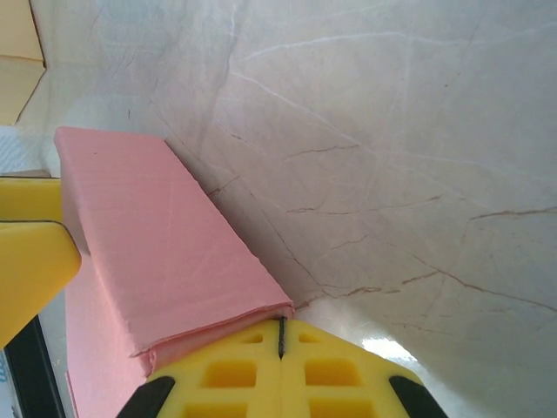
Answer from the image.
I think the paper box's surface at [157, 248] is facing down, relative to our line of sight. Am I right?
no
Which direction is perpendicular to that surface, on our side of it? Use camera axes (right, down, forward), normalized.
[0.27, -0.82, -0.51]
